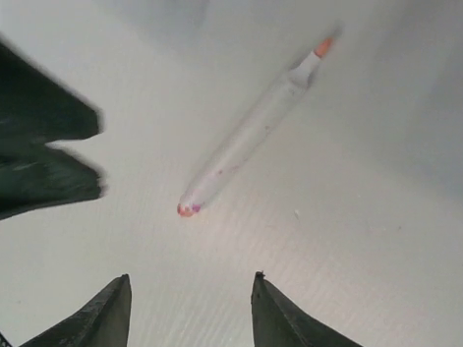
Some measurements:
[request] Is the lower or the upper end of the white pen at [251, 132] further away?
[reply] the lower end
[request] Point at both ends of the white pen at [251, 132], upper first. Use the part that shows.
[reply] [332, 37] and [181, 216]
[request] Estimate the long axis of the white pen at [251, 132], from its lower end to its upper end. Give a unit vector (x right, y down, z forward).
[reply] (0.57, -0.65, -0.49)
